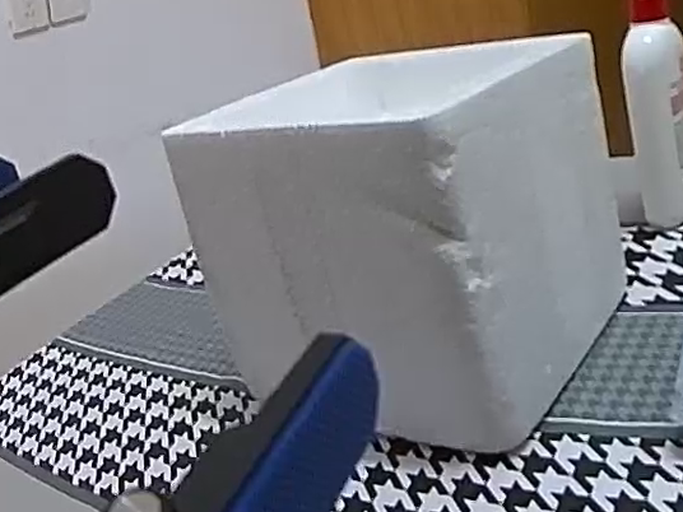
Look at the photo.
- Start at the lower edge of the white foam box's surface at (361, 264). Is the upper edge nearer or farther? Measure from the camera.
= nearer
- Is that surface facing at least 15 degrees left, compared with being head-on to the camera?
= yep
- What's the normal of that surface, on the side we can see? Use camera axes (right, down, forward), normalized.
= x=-0.58, y=0.39, z=-0.72
